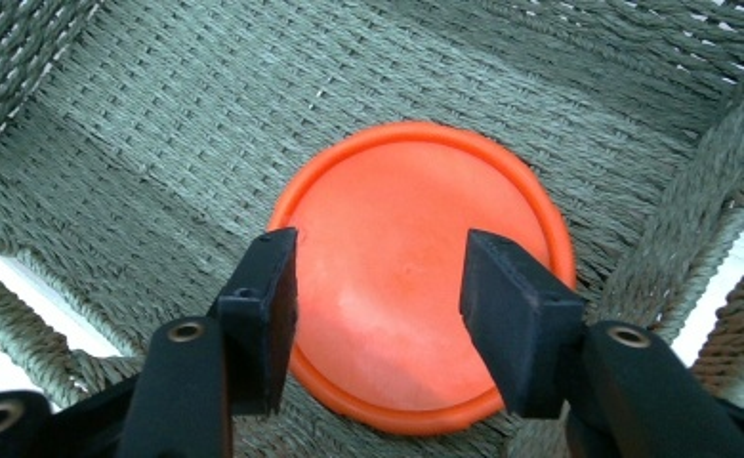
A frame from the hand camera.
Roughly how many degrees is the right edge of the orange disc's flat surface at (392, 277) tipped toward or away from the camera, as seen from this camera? toward the camera by 4°
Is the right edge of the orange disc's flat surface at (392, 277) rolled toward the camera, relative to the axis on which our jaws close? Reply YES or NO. YES
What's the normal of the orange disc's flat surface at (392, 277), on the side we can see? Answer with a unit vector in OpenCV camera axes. [-0.12, -0.19, -0.98]
